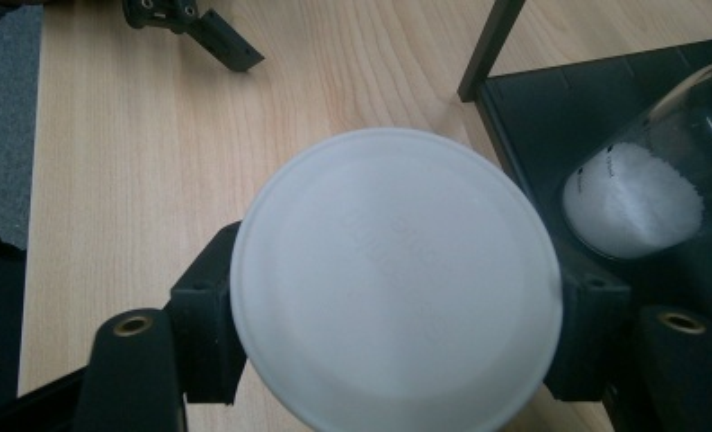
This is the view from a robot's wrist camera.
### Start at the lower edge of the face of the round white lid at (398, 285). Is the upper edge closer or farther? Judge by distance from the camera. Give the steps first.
Normal (right, down, forward): (0.07, -0.36, -0.93)
Result: farther

